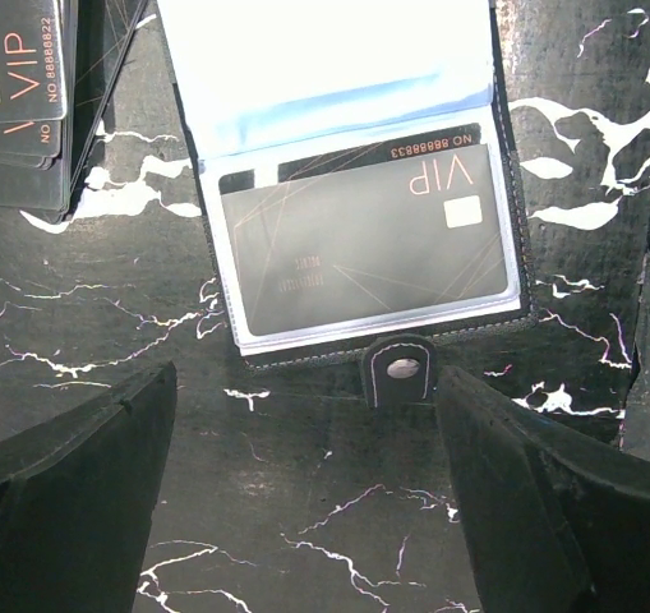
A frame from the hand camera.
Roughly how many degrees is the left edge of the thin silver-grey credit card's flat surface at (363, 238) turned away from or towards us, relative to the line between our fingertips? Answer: 5° away
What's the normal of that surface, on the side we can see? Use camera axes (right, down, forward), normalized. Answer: (-0.06, 0.16, -0.99)
